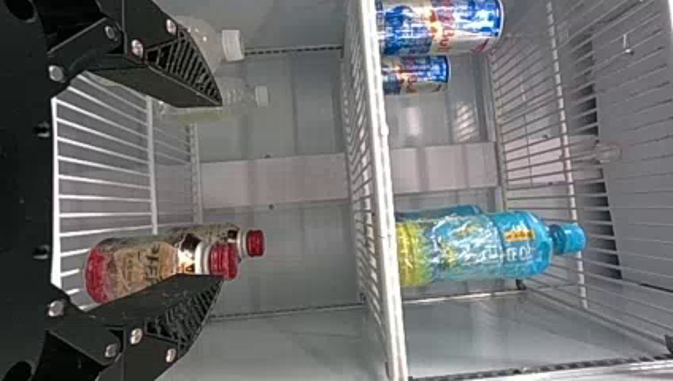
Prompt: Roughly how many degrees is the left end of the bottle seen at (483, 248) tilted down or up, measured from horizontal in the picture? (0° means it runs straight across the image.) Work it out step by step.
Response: Ends: left (397, 254); right (585, 240)
Result: Down by 5°

